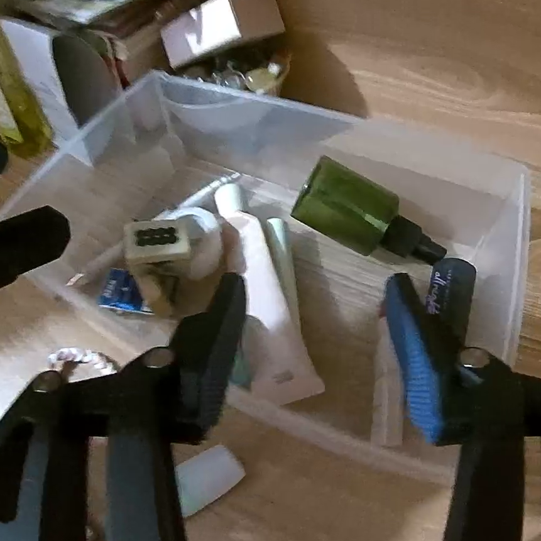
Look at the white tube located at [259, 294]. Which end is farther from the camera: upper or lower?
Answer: Upper
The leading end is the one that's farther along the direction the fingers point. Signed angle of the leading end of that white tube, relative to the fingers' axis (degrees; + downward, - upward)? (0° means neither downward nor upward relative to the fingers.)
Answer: -28
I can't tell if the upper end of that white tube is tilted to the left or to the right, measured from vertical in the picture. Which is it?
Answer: Left
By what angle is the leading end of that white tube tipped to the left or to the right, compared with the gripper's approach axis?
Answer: 20 degrees left
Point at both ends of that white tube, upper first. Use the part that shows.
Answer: [231, 183] and [292, 402]
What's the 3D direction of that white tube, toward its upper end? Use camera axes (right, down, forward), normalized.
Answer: (-0.24, -0.79, 0.57)
